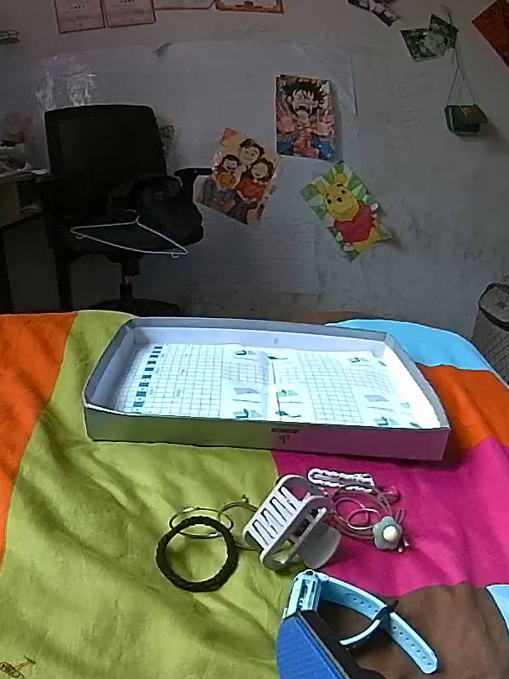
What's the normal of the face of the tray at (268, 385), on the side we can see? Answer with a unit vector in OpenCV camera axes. x=0.04, y=-0.92, z=-0.38
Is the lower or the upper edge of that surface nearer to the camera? lower
